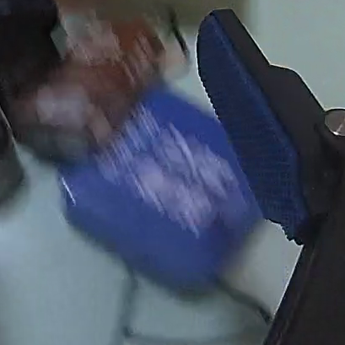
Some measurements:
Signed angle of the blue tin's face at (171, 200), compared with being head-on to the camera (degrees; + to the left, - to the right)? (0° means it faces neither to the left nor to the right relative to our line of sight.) -13
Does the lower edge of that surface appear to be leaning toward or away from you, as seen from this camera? Toward me.
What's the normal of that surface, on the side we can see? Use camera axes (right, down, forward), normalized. [0.21, -0.36, -0.91]
